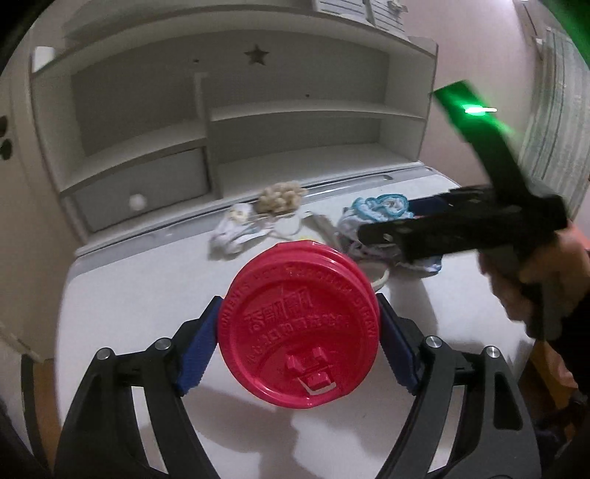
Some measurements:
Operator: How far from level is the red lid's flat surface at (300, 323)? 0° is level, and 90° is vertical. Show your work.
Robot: Normal (right, down, forward): [-0.03, 0.01, -1.00]
Up: [0.03, -0.73, -0.68]
Result: 48 degrees
